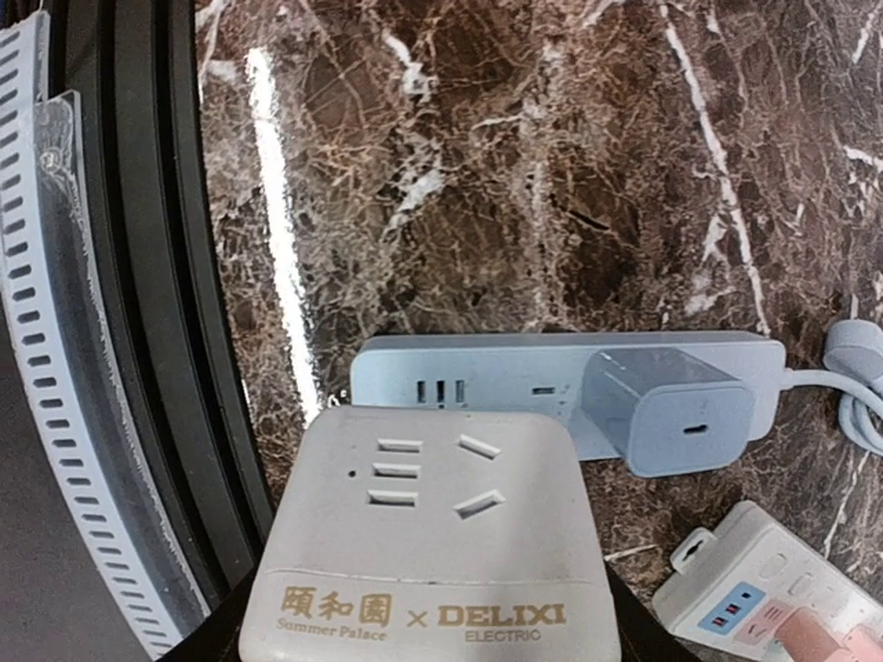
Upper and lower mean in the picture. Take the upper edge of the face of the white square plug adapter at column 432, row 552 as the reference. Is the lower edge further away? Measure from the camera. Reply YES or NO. NO
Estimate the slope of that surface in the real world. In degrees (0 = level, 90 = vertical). 70 deg.
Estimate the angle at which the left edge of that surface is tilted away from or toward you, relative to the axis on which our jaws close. 1 deg toward.
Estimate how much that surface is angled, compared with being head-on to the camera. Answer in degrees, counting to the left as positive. -1
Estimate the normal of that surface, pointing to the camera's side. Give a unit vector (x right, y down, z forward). x=0.03, y=-0.84, z=-0.54
